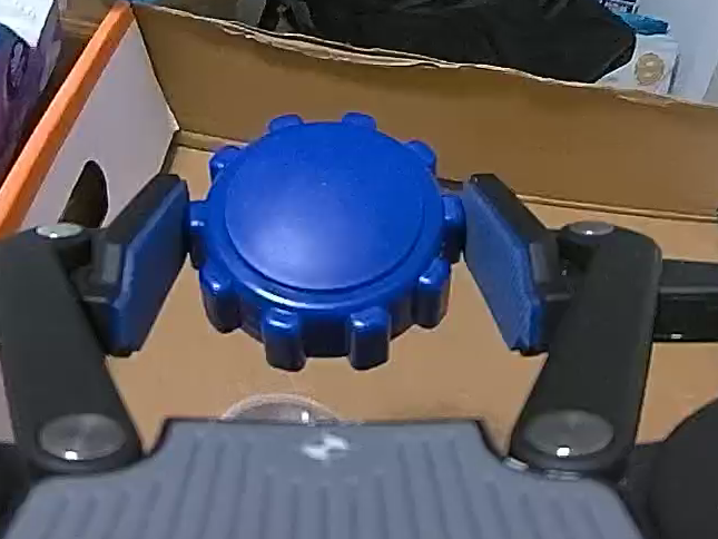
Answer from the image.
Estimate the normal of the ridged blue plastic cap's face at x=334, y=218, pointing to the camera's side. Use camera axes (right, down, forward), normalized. (0.03, -0.52, -0.85)
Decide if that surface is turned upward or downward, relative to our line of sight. Upward.
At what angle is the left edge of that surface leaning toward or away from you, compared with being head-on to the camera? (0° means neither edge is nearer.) 1 deg toward me.
